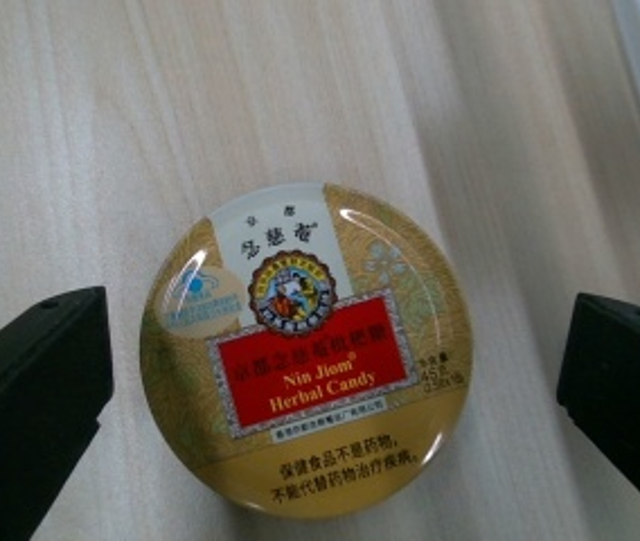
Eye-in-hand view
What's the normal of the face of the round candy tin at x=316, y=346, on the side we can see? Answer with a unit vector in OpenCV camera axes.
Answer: x=0.10, y=-0.09, z=-0.99
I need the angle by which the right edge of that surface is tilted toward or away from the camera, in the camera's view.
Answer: Away by 5°
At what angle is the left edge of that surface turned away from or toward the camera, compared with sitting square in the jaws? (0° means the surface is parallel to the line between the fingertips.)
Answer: Toward by 1°
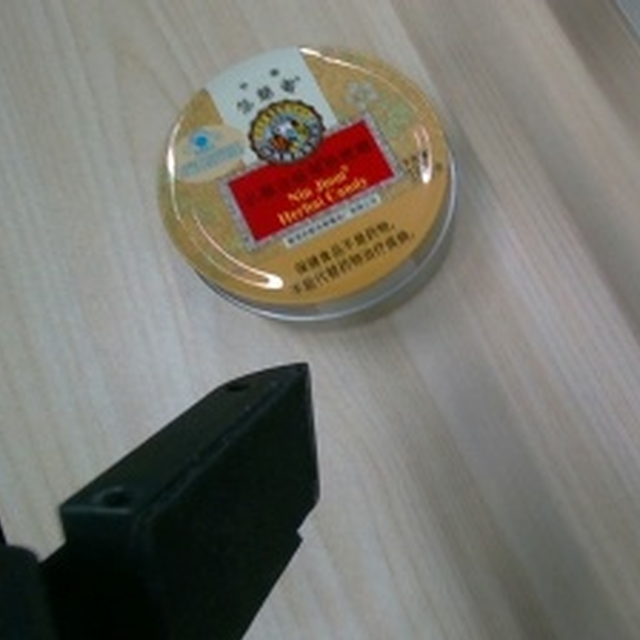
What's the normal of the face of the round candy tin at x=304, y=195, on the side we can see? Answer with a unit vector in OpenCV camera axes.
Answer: x=-0.28, y=-0.28, z=-0.92
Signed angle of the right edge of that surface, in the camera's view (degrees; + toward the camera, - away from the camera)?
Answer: 19
